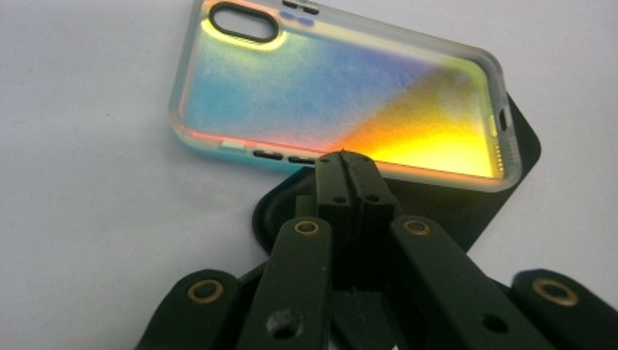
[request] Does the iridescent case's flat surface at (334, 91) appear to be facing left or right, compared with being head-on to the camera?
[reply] right
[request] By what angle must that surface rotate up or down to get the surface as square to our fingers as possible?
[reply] turn it 33 degrees down
